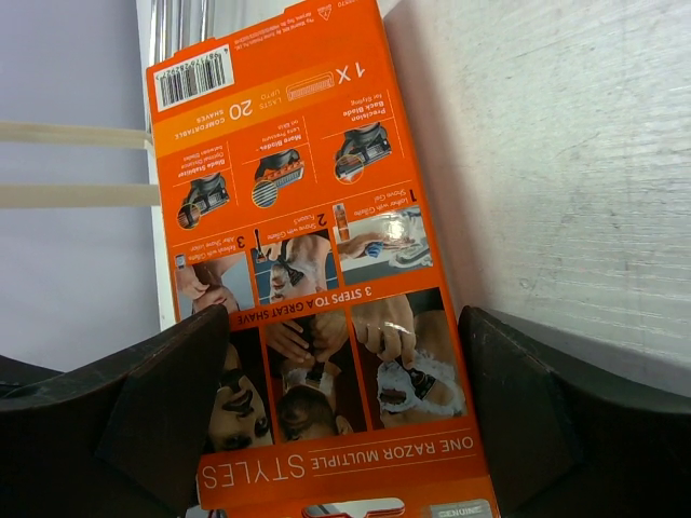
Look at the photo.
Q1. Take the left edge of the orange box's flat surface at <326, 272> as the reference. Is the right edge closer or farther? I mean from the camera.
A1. Closer.

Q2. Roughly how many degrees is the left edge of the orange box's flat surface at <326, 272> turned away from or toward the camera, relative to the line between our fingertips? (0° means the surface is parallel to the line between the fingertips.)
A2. Away by 16°.

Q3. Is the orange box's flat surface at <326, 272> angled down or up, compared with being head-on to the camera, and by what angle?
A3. Up by 5°.

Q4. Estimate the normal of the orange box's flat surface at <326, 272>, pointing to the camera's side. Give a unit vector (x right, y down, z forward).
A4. [-0.27, -0.11, -0.96]

